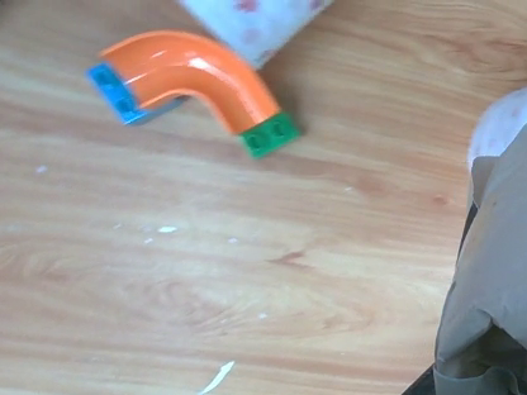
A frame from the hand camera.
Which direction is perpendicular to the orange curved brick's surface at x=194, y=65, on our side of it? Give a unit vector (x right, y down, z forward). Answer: x=-0.22, y=0.28, z=-0.93
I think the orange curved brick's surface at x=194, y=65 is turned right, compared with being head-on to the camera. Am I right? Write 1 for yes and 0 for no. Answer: 0
